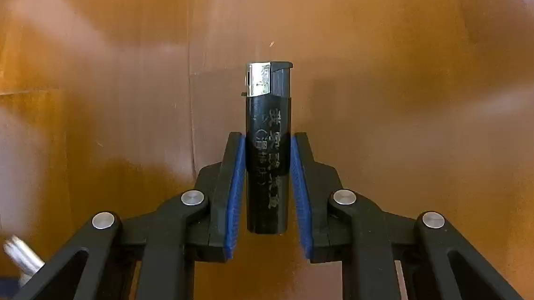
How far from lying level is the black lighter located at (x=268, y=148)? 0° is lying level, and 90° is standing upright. 16°.
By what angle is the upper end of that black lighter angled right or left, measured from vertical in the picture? 0°.
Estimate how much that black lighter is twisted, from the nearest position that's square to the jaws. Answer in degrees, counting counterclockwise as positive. 1
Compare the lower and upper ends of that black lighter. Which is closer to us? Upper.
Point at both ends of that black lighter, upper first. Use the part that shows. (x=268, y=61) and (x=268, y=234)
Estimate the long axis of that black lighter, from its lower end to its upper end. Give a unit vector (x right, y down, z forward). x=-0.01, y=-0.96, z=-0.29
